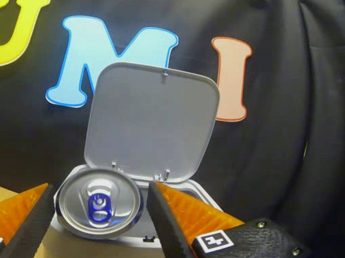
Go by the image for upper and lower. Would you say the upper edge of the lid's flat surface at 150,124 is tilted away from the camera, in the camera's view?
No
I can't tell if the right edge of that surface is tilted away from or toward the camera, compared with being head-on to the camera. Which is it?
Away
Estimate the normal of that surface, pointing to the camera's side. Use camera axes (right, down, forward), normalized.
[0.28, 0.30, -0.91]
